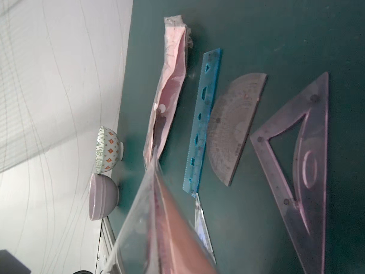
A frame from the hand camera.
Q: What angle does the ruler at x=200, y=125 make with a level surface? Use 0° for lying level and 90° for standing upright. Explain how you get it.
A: Ends: lower x=188, y=195; upper x=213, y=47
Axis, upper to lower (right, down, forward): x=-0.17, y=0.99, z=0.03
Up: x=-0.84, y=-0.13, z=-0.53
Result: 0 degrees.
